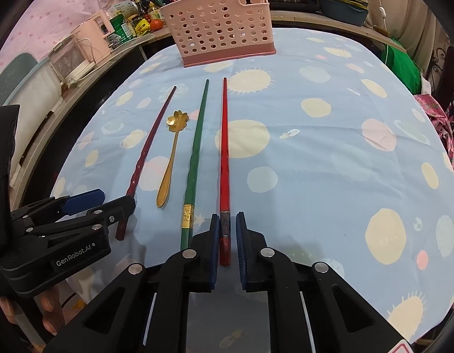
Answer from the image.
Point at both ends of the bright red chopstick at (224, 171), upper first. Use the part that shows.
(225, 77) and (225, 266)
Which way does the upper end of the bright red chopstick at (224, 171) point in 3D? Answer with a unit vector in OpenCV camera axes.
x=-0.01, y=-0.86, z=0.52
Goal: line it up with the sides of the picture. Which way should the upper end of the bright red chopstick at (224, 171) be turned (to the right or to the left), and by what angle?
0°
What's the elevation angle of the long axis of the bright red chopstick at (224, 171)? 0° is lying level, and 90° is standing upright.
1°
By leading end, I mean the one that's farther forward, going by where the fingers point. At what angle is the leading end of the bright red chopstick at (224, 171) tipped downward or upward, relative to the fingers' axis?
44° up
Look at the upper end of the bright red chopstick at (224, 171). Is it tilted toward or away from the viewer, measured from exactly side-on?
away
